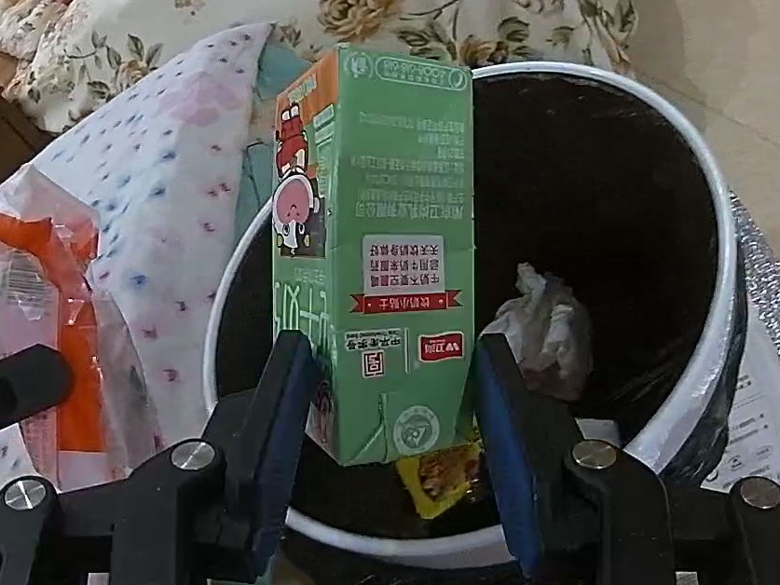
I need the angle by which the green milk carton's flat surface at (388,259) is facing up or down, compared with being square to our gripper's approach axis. up by 20 degrees
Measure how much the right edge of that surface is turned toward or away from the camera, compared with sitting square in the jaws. away from the camera by 18 degrees
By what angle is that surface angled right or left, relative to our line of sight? right by 18 degrees
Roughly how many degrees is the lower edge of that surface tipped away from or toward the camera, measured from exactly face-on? away from the camera by 1 degree
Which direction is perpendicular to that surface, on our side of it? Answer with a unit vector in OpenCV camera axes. [0.31, 0.07, -0.95]
